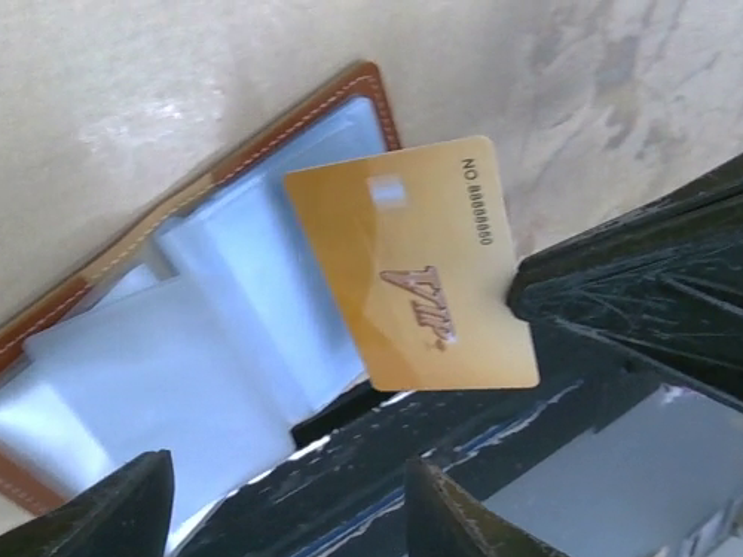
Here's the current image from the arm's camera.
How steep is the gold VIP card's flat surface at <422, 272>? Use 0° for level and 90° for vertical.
56 deg
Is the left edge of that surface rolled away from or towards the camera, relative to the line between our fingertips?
away from the camera
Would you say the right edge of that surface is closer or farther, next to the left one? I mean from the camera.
closer
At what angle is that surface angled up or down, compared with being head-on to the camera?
37 deg down
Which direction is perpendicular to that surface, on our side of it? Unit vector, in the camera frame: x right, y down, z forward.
x=-0.32, y=0.58, z=-0.75
